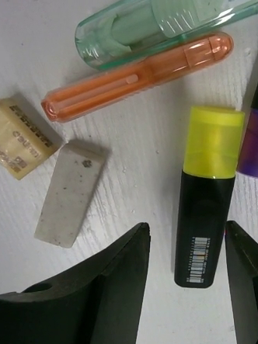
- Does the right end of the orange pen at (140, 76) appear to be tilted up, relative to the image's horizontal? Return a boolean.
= true
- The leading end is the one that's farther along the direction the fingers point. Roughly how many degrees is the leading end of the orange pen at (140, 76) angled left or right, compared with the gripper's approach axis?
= 72° right
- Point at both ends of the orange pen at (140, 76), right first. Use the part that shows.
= (232, 40) and (45, 113)
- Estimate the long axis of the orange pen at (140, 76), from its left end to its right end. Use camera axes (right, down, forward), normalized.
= (0.91, -0.38, -0.15)
